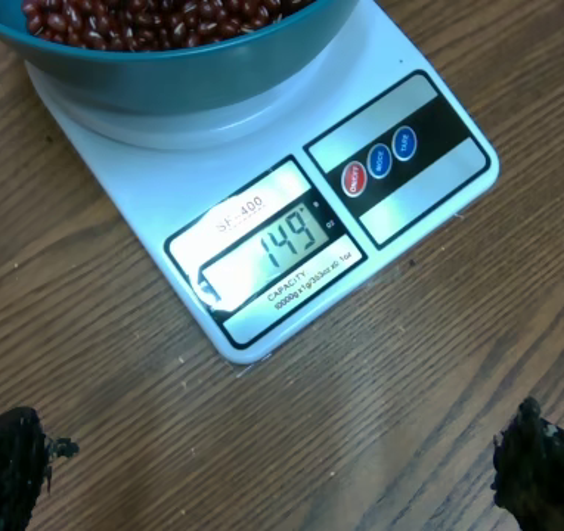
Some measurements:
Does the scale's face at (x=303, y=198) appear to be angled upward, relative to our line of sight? yep
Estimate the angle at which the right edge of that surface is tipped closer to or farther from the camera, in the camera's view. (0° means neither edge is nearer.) 6 degrees farther from the camera
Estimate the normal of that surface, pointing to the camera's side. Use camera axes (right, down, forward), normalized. [0.06, -0.13, -0.99]
